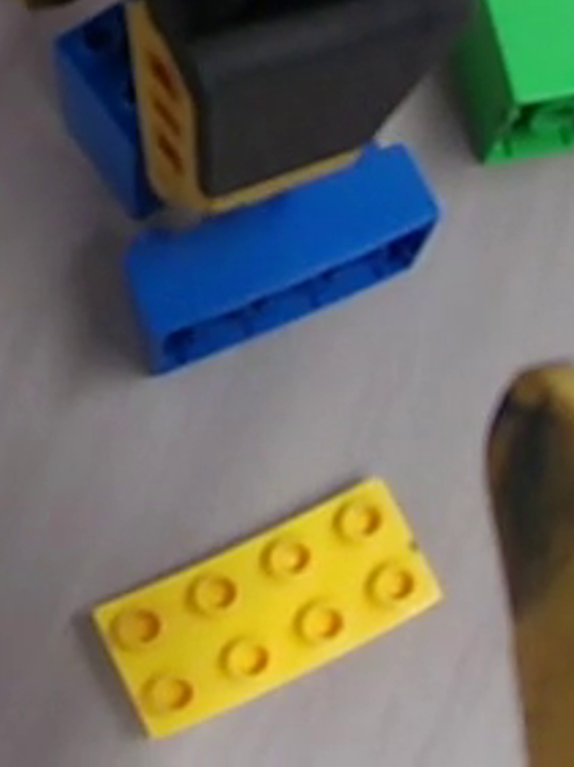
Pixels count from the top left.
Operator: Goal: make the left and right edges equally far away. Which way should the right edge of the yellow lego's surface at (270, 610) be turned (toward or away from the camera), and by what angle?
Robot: turn it 4° toward the camera
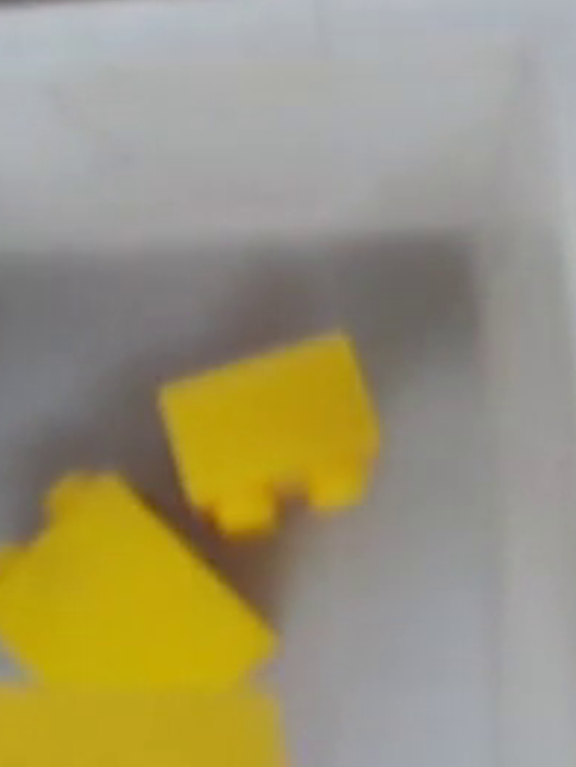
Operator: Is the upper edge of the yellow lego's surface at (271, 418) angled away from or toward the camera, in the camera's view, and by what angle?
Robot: 11° away
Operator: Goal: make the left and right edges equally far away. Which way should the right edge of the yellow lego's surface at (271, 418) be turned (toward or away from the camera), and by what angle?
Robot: 0°
